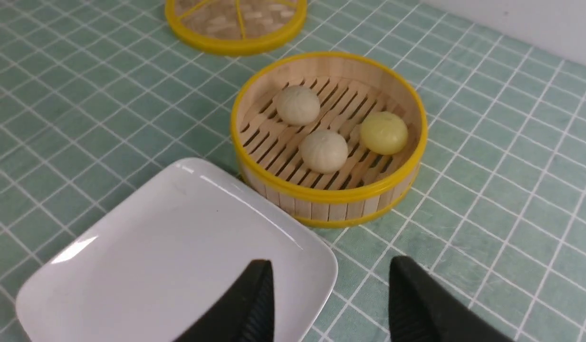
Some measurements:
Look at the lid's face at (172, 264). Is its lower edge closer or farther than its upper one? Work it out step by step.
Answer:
Normal (right, down, forward): x=-0.03, y=-0.59, z=-0.81
Result: closer
